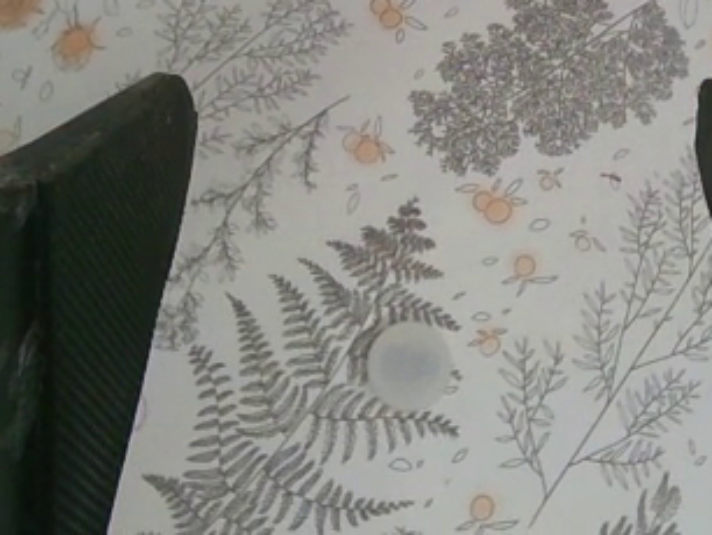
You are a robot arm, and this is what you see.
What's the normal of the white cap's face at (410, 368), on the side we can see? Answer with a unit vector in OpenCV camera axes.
x=0.02, y=-0.13, z=-0.99
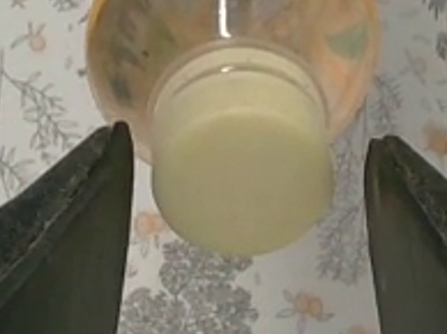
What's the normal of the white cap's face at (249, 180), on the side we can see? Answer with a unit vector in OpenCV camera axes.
x=-0.02, y=0.62, z=-0.79
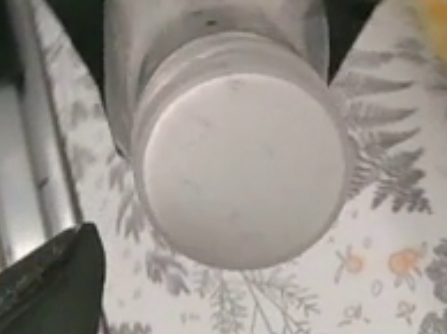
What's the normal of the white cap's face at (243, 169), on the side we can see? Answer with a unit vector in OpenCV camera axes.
x=0.07, y=0.29, z=-0.95
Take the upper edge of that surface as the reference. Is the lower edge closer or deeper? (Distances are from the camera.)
deeper
